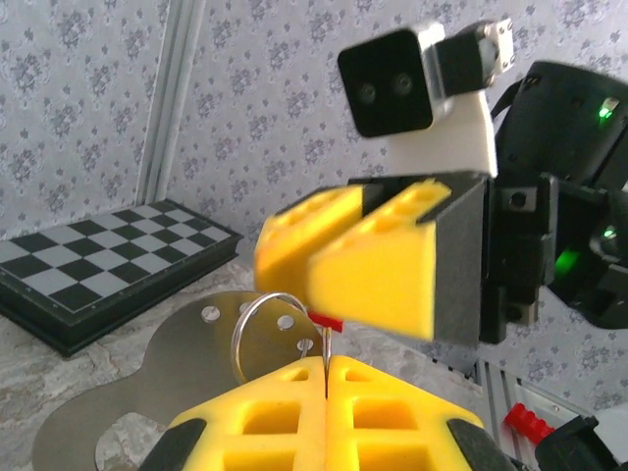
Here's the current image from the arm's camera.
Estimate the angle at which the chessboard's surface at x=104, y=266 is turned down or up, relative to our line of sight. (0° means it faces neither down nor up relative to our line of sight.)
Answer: 57 degrees up
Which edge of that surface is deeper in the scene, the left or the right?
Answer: The right edge
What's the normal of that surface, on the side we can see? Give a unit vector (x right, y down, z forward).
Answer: x=0.33, y=-0.87, z=-0.38
